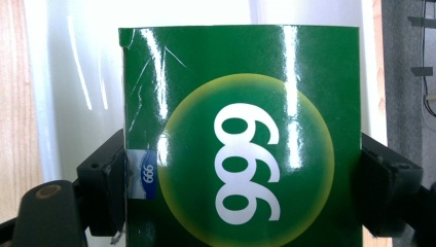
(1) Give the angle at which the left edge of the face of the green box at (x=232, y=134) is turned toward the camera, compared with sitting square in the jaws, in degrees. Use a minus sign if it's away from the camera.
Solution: -1
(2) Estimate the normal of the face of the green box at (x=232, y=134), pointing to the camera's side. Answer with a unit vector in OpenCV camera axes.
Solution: [0.00, 0.05, -1.00]
